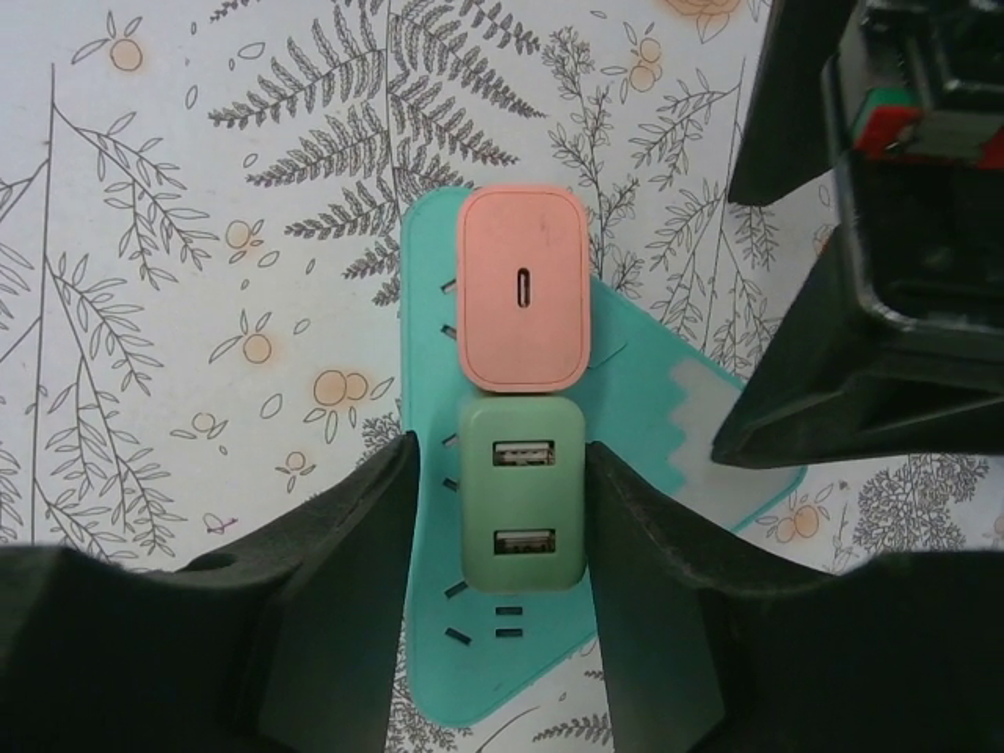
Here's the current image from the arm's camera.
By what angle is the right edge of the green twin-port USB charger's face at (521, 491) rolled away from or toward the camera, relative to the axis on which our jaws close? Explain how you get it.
Normal (right, down, forward): (0.06, 0.02, -1.00)
Line between the fingertips: (1.00, 0.00, -0.01)
Result: away from the camera by 4°
